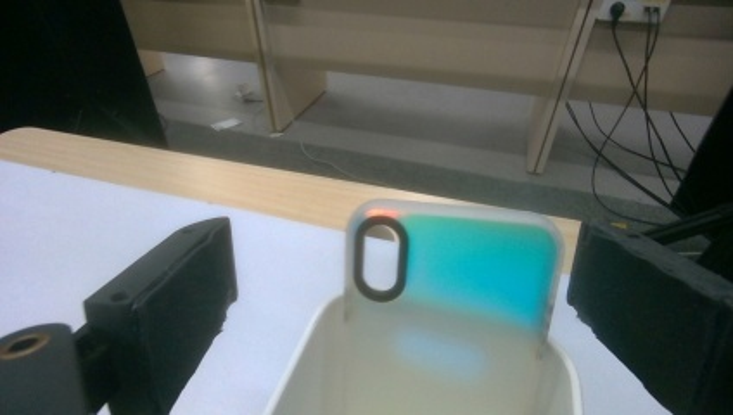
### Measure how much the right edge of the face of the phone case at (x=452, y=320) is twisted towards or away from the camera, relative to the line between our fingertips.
7° towards the camera

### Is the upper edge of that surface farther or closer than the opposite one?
closer

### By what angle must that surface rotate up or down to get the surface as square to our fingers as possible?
turn it 5° up

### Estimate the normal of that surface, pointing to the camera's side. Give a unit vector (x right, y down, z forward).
x=-0.11, y=0.39, z=-0.91

